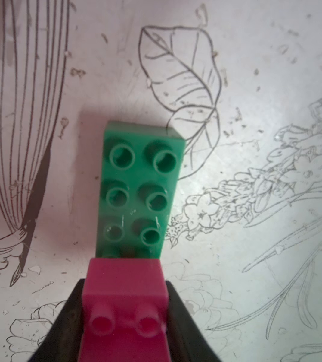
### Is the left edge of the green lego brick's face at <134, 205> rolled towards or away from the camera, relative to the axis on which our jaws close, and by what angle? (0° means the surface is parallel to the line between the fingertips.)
away from the camera by 1 degree

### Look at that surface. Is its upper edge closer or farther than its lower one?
closer

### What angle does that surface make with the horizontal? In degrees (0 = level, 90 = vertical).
2 degrees

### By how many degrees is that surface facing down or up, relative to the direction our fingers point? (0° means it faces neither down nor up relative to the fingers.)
up by 4 degrees

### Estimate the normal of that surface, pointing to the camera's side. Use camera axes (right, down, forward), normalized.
x=0.13, y=0.40, z=-0.91

